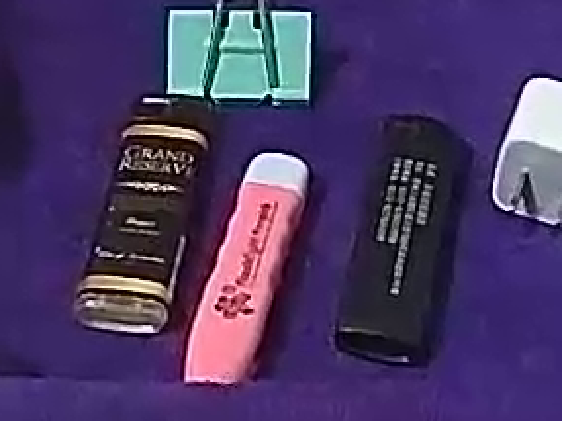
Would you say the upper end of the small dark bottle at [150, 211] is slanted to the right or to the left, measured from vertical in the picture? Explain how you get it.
Ends: upper [183, 86]; lower [119, 336]
Result: right
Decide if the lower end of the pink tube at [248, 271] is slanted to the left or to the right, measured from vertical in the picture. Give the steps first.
Ends: lower [213, 390]; upper [283, 152]
Result: left
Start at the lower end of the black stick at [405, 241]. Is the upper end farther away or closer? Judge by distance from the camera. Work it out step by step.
Ends: upper [431, 118]; lower [380, 365]
Axis, lower to upper (right, down, forward): (0.22, -0.70, 0.68)
Result: farther away
